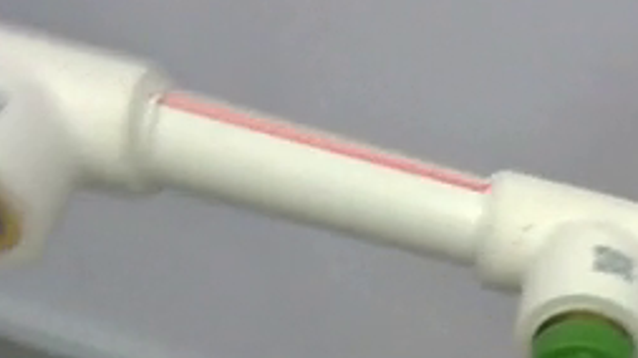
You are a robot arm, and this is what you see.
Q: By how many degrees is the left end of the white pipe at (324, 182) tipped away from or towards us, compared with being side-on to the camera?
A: away by 6 deg
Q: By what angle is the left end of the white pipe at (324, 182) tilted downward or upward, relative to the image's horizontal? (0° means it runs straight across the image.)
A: up by 15 deg
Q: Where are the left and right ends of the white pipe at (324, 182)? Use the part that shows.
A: (146, 134) and (480, 224)
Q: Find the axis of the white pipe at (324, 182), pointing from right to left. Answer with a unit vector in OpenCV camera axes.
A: (-0.97, -0.22, 0.11)
